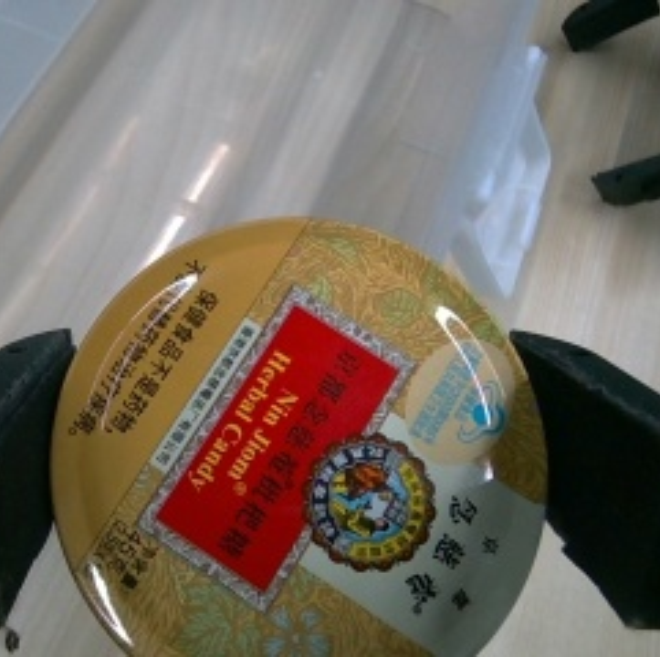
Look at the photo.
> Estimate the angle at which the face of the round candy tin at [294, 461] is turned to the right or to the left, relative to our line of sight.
7° right.
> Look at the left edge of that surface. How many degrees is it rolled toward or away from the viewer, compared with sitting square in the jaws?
1° toward.
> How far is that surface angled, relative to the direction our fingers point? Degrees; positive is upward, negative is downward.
27
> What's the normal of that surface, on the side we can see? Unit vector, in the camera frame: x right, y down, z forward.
x=0.18, y=-0.15, z=-0.97
